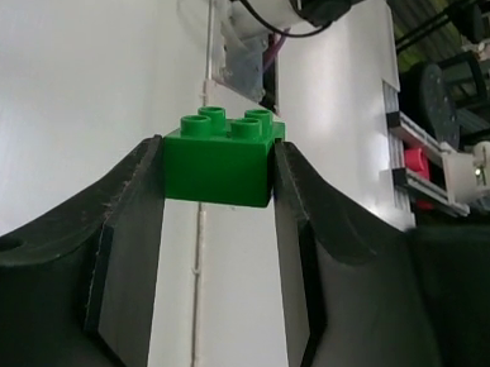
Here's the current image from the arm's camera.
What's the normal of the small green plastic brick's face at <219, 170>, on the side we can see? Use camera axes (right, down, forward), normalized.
[-0.18, 0.36, -0.91]
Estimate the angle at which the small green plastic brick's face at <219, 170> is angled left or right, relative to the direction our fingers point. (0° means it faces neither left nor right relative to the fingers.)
14 deg left.
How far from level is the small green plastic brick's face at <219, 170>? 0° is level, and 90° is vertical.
70 deg.
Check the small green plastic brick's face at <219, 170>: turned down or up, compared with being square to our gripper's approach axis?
Up.
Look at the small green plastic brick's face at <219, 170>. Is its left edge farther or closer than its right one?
Farther.
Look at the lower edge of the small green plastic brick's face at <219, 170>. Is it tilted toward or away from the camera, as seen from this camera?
Away.
